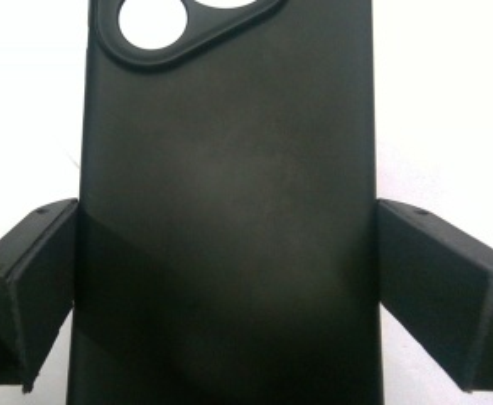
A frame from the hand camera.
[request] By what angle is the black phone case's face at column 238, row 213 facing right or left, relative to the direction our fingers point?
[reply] 0°.
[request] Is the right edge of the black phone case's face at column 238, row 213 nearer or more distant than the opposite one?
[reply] More distant.
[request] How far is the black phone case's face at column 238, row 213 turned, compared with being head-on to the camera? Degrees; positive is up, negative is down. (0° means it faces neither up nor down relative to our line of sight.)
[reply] 4
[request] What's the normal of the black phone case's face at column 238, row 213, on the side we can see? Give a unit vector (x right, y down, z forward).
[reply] x=0.16, y=-0.10, z=-0.98
